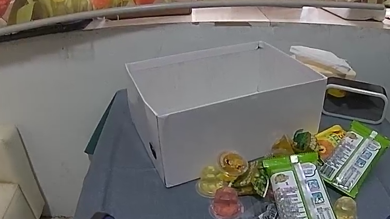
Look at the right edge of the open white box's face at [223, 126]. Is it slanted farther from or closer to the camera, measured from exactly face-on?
farther
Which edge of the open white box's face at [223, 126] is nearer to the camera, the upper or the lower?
upper
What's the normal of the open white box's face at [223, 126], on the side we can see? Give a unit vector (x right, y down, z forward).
(0.38, 0.45, -0.81)
